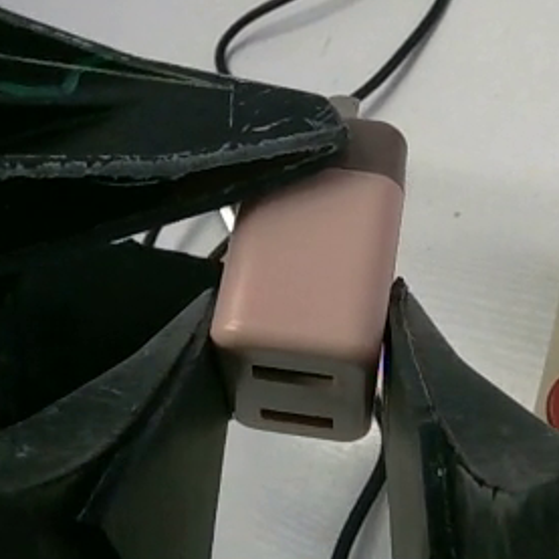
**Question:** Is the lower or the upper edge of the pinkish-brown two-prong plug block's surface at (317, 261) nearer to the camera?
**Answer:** The lower edge.

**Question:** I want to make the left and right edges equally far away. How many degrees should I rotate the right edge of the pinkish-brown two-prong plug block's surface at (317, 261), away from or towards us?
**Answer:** Turn it 2 degrees away from us.

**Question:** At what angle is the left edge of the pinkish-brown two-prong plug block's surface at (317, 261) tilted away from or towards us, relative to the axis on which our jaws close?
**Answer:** 0 degrees.

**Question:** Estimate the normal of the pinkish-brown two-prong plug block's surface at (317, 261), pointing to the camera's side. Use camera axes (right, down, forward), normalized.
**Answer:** [-0.07, -0.51, -0.86]

